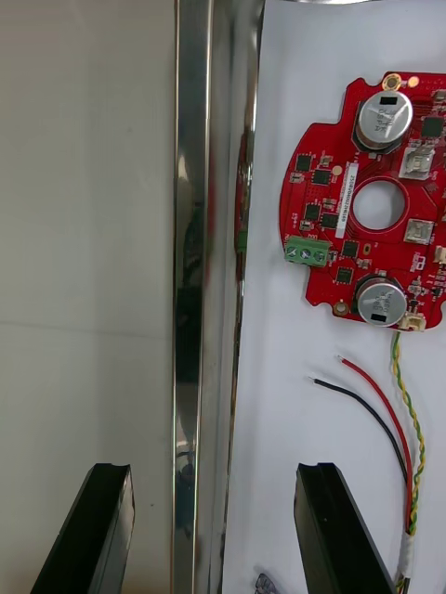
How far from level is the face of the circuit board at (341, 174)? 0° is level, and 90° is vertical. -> 11°.
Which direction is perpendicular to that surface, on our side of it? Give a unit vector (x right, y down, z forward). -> (-0.30, 0.20, -0.93)
